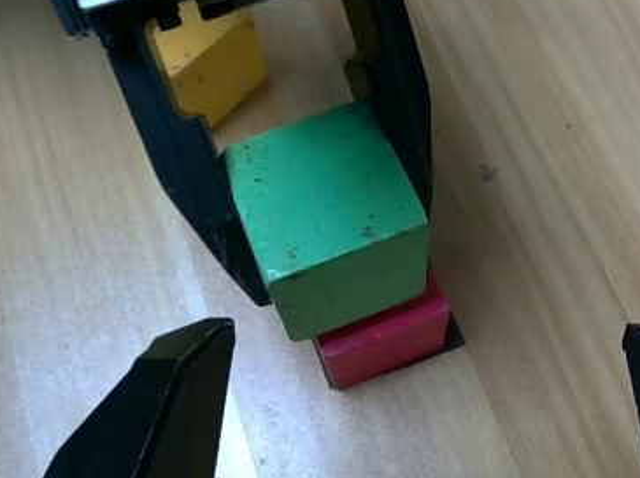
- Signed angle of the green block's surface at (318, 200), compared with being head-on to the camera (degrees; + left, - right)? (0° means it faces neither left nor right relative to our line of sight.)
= 7
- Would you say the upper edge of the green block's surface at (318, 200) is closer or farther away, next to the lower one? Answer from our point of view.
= Farther away
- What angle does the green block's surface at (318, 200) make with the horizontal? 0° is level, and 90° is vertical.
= 3 degrees
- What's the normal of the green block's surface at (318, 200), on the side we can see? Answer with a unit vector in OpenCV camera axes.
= x=-0.11, y=-0.49, z=-0.86
